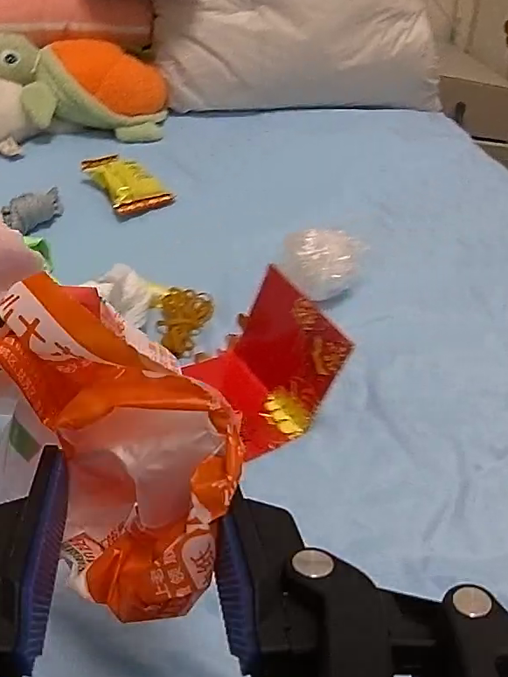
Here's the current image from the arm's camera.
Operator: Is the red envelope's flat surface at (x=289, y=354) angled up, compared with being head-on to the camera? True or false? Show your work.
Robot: Normal (right, down, forward): x=-0.77, y=0.23, z=-0.60
Result: false
